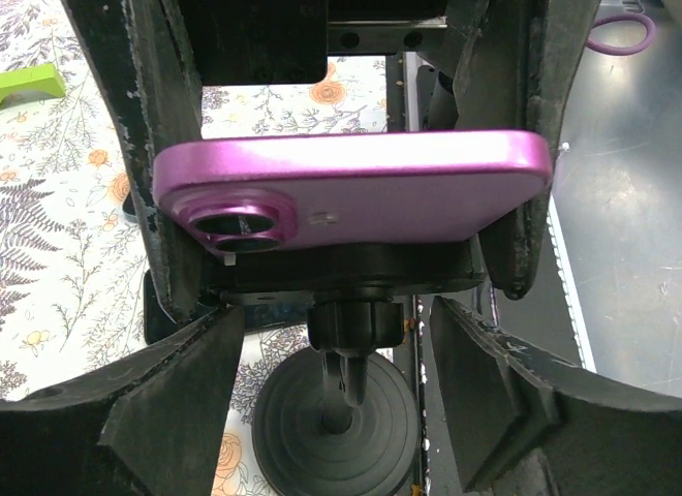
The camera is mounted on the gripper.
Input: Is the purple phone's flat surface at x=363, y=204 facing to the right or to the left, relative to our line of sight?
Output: Right.
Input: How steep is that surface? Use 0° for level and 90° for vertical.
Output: 72 degrees.
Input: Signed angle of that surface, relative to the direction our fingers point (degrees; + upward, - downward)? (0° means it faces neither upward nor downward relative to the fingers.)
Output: -27
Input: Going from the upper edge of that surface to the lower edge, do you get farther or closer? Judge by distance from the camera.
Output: Farther.
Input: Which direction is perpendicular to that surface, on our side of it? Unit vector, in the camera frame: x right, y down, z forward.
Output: x=0.08, y=0.97, z=-0.24
